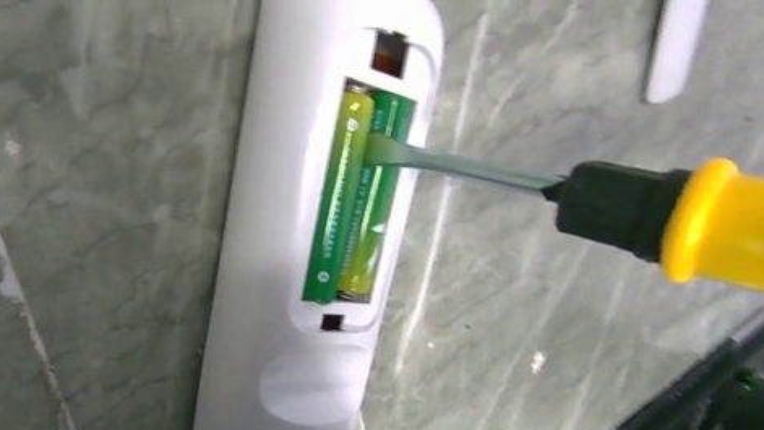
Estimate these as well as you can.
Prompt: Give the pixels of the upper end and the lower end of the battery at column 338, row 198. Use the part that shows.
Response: column 361, row 83 and column 318, row 303

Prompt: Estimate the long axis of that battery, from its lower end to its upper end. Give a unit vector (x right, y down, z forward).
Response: (0.20, -0.98, -0.08)

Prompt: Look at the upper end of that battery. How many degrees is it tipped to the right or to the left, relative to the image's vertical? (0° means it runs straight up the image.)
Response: to the right by 11 deg

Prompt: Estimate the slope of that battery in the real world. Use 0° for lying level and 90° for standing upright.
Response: 2 deg

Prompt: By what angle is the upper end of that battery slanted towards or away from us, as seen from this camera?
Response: towards us by 4 deg

